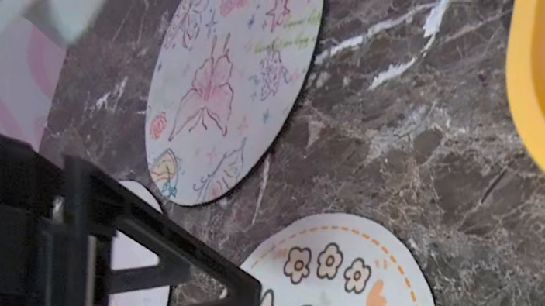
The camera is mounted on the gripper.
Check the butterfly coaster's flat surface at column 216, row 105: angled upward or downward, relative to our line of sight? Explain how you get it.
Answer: Normal (right, down, forward): [-0.72, -0.47, -0.51]
Result: upward
